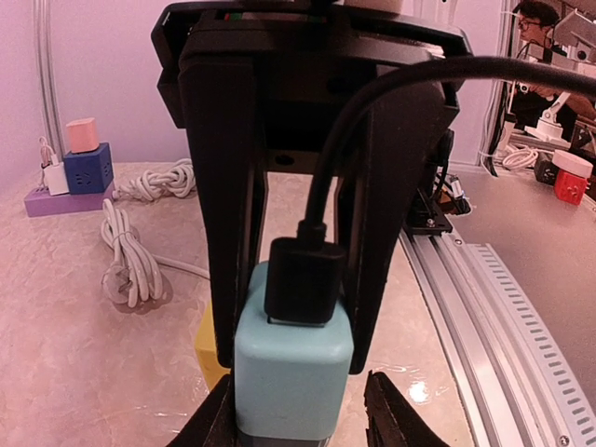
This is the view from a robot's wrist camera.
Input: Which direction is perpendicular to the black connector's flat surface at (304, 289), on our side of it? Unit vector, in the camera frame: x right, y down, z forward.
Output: x=-0.01, y=0.26, z=-0.97
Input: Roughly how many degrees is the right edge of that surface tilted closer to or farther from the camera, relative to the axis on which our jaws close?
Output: 0 deg
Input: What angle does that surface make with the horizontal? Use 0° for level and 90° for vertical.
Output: 74 deg
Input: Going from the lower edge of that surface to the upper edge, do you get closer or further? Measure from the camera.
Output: closer
